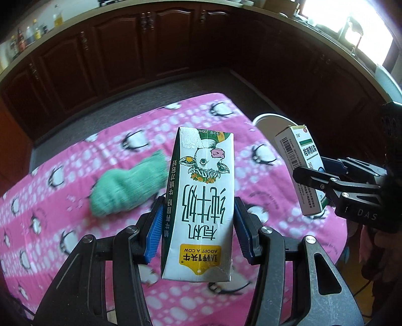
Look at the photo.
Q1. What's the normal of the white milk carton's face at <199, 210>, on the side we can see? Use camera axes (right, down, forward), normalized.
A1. [0.11, -0.40, -0.91]

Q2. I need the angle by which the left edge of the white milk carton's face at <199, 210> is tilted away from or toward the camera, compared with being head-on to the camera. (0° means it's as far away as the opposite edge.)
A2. Toward by 6°.

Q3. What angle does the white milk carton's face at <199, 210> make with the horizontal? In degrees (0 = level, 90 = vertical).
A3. 6°.

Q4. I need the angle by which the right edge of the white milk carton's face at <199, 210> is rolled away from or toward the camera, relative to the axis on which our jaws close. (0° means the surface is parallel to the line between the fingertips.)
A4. Away by 5°.

